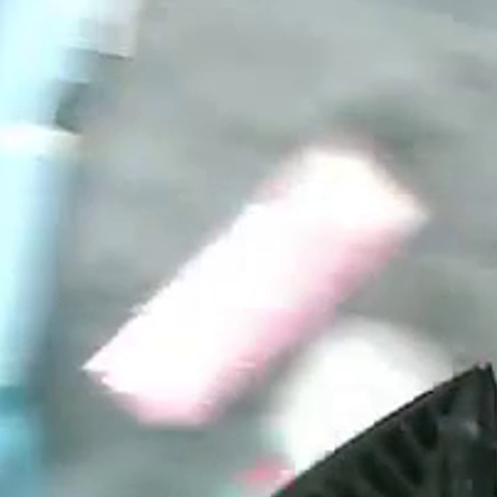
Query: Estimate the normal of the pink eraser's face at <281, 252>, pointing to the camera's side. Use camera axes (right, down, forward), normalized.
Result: [-0.23, 0.34, -0.91]
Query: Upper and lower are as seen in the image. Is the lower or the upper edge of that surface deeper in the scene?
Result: lower
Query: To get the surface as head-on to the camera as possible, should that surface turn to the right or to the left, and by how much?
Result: turn it right by 13°
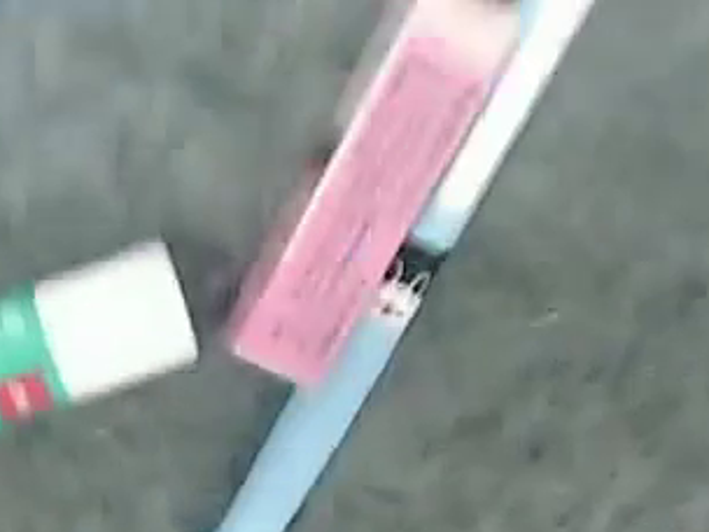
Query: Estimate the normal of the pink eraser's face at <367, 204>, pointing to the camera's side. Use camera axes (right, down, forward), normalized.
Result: [0.10, -0.02, -1.00]
